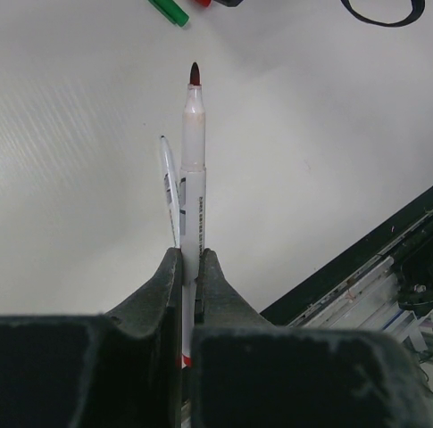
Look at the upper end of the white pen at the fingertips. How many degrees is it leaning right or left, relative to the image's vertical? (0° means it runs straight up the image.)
right by 2 degrees
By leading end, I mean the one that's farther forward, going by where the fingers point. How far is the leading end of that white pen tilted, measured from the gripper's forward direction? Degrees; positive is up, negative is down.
60
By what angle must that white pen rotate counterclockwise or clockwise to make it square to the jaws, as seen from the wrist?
turn it counterclockwise by 4 degrees
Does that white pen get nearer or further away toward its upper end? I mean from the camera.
nearer
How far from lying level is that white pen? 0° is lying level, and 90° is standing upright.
24 degrees
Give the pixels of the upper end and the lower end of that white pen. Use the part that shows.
(197, 62) and (186, 366)
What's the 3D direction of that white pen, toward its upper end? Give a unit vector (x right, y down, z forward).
x=0.06, y=-0.94, z=-0.33
